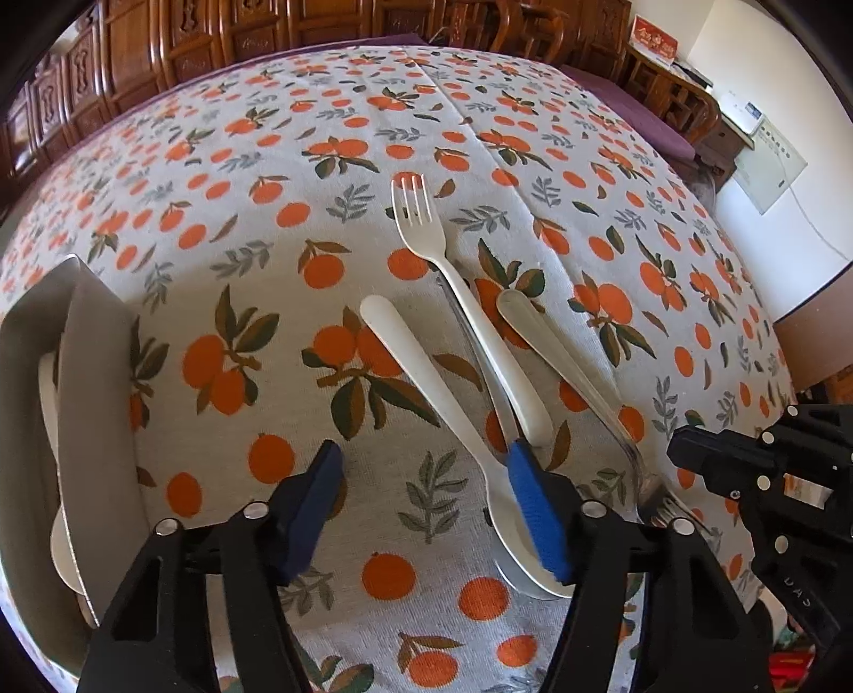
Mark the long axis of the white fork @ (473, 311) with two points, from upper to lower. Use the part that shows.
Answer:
(389, 183) and (549, 444)
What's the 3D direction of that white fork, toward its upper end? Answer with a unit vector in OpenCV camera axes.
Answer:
(-0.43, -0.83, 0.36)
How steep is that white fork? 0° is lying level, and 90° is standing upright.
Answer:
2°
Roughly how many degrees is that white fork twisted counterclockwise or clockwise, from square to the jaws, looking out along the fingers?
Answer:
counterclockwise by 31°
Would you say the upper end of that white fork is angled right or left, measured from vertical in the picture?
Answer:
left
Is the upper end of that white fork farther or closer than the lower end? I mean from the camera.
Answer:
farther
